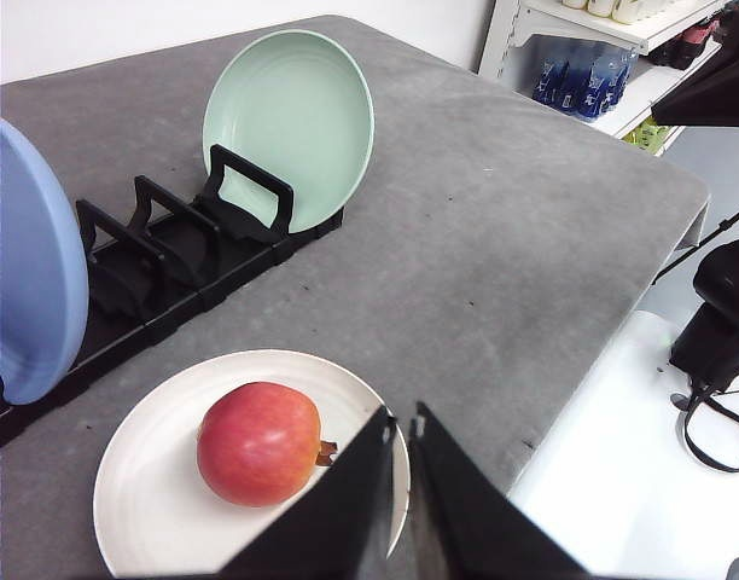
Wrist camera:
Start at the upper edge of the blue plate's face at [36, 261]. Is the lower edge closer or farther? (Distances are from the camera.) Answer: Farther
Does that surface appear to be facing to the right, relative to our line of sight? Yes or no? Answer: No
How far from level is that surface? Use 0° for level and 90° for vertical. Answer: 77°
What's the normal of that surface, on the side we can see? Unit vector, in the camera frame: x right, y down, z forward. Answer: (-0.66, 0.24, -0.71)
